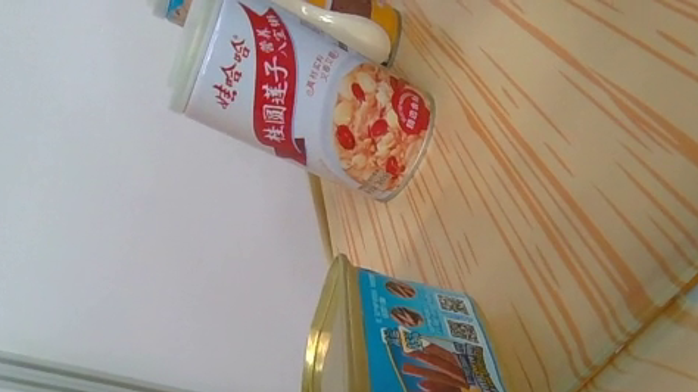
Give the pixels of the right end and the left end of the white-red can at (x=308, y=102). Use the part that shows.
(x=422, y=157) and (x=179, y=40)
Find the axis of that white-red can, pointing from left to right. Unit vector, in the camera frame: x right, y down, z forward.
[0.88, 0.35, 0.32]
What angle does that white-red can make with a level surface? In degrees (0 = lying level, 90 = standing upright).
89°
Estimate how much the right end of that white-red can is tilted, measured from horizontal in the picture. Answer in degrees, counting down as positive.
26
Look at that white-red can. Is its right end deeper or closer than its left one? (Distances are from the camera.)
Deeper
